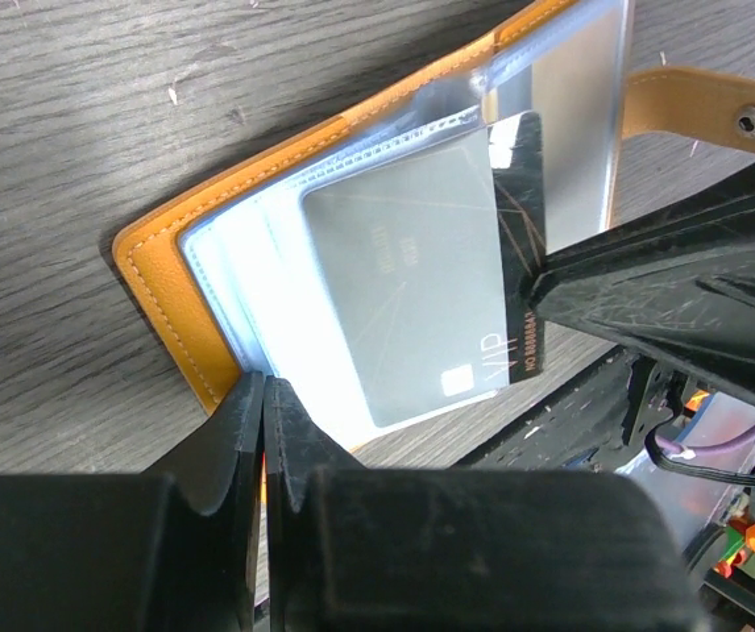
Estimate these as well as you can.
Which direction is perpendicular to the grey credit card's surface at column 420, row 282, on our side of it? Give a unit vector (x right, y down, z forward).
[0.34, 0.54, -0.77]
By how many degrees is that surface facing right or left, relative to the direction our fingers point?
11° right.
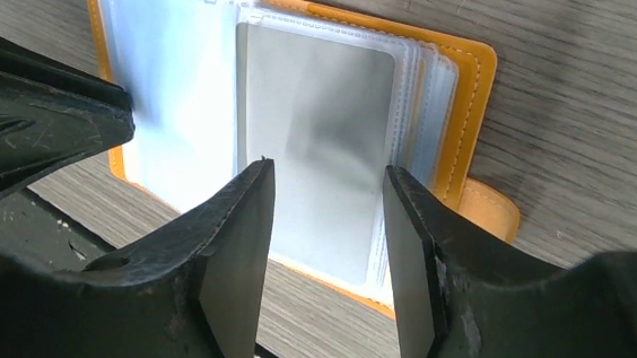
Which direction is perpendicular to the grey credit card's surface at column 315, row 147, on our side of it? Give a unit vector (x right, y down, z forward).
[-0.52, 0.43, -0.74]
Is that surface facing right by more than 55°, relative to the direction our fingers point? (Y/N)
N
